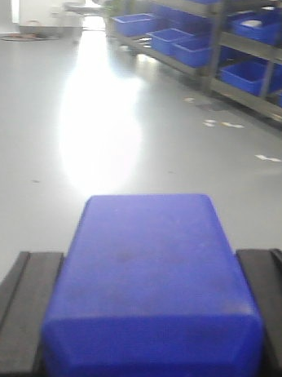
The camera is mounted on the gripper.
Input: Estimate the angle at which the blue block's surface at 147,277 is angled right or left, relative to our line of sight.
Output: 1° left
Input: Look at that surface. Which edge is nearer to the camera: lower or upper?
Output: the lower edge
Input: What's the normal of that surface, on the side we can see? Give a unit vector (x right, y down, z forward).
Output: [-0.02, -0.89, -0.46]
